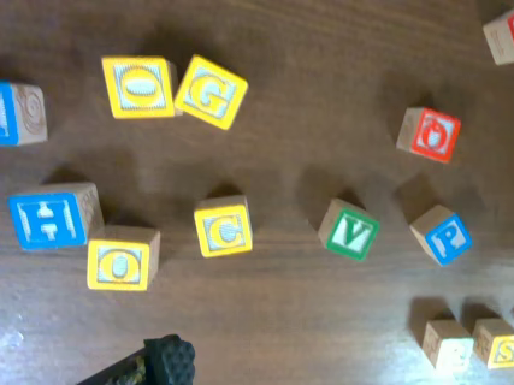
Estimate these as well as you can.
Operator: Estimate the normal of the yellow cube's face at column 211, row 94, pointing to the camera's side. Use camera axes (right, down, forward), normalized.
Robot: [-0.01, 0.20, -0.98]
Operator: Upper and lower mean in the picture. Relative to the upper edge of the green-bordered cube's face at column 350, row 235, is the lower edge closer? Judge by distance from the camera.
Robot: no
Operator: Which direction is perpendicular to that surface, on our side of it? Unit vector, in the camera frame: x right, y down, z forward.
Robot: [-0.02, 0.21, -0.98]
